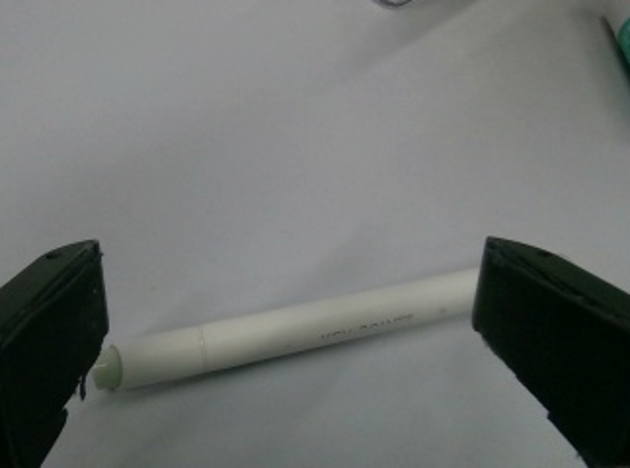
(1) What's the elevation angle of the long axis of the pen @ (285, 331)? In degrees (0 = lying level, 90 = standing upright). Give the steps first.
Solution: Ends: right (485, 288); left (91, 372)
Axis, left to right (right, down, forward): [0.93, -0.16, 0.33]
Up: [0.19, -0.50, -0.85]
Result: 1 degree
